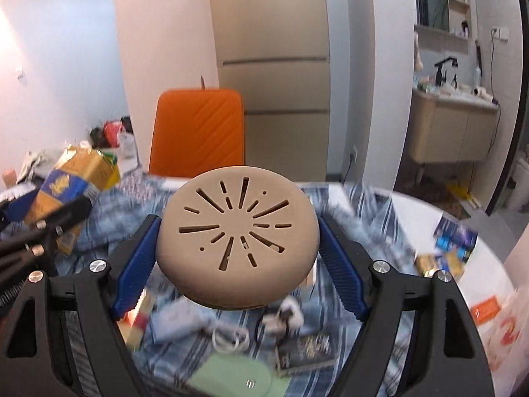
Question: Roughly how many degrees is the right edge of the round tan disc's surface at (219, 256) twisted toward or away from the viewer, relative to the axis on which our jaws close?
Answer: Toward the viewer by 2 degrees

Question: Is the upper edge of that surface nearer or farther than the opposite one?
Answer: Farther

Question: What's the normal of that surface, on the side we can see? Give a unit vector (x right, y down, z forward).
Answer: [0.05, -0.63, -0.77]

